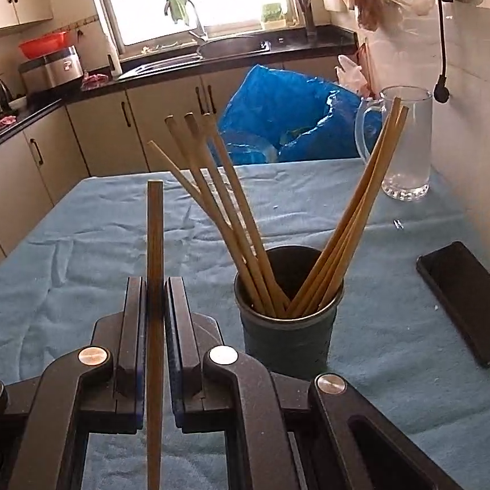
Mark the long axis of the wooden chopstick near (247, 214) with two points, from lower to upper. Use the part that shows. (282, 315) and (206, 114)
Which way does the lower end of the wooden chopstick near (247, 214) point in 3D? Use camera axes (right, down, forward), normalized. [0.35, 0.92, 0.18]
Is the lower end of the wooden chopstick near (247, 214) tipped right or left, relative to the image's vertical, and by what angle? 21 degrees right.
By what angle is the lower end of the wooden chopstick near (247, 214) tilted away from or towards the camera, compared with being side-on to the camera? 6 degrees away from the camera.
